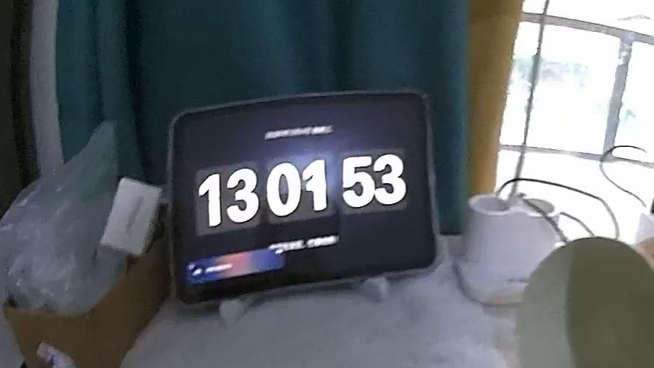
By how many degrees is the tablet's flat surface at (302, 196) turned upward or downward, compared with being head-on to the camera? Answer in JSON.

{"direction": "up", "degrees": 11}

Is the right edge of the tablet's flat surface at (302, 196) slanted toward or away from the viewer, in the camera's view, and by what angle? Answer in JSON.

{"direction": "none", "degrees": 0}

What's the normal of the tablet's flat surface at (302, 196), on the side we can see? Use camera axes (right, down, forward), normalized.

(0.06, -0.22, -0.97)

